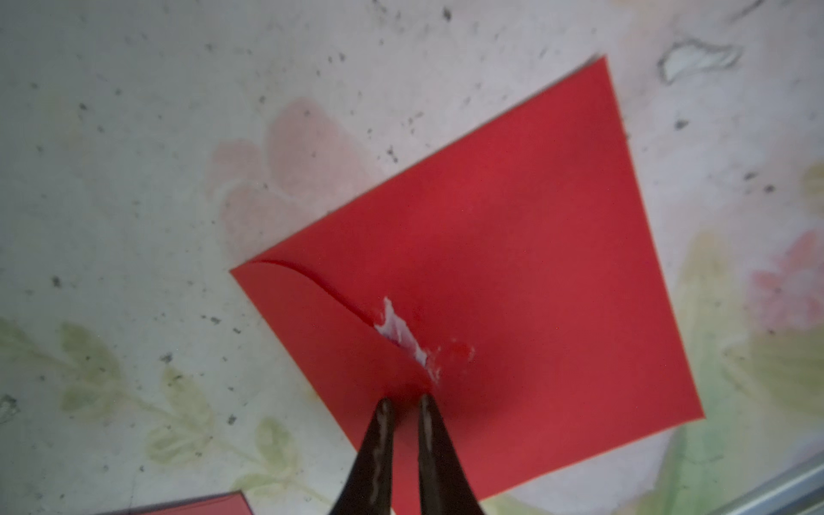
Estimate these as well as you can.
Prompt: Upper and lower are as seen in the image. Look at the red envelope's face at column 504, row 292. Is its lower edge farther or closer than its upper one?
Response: Farther

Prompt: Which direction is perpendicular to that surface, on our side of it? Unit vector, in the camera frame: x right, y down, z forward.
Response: (0.01, 0.30, -0.95)

